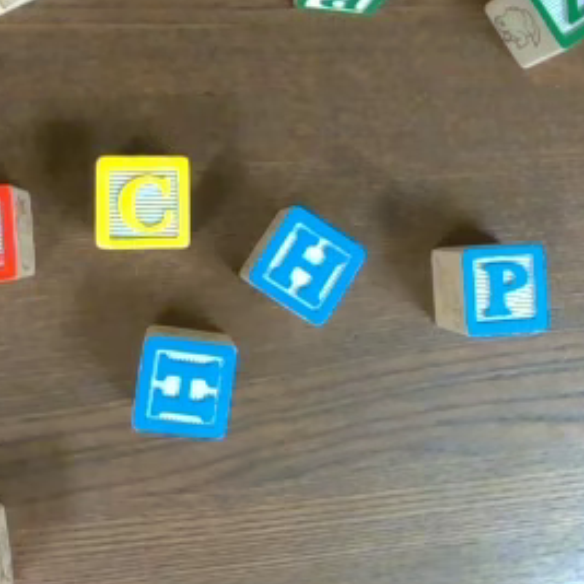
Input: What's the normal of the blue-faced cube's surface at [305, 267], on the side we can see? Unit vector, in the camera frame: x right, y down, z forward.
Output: (0.16, 0.06, -0.99)
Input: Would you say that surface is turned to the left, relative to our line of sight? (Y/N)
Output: N
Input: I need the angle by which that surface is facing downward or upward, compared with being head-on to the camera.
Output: down by 2°
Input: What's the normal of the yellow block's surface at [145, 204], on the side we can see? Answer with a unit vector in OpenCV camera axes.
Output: (0.16, 0.08, -0.98)
